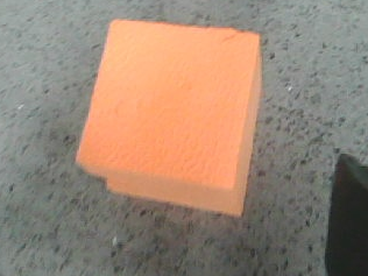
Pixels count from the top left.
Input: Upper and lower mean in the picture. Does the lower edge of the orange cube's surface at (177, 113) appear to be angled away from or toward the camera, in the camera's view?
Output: toward
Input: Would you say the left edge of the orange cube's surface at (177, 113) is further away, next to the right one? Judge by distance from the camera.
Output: yes
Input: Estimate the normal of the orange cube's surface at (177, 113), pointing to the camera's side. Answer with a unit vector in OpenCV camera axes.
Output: x=-0.12, y=-0.28, z=-0.95
